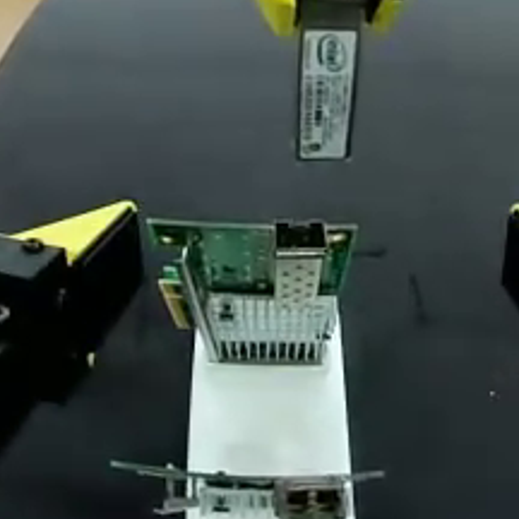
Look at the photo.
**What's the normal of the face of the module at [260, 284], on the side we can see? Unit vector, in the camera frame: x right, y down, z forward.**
x=-0.05, y=0.84, z=-0.53

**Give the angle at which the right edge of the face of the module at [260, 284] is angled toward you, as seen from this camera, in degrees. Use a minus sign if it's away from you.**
6

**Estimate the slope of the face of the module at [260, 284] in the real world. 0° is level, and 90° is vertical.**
86 degrees

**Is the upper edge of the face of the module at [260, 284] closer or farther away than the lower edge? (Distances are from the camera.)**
closer

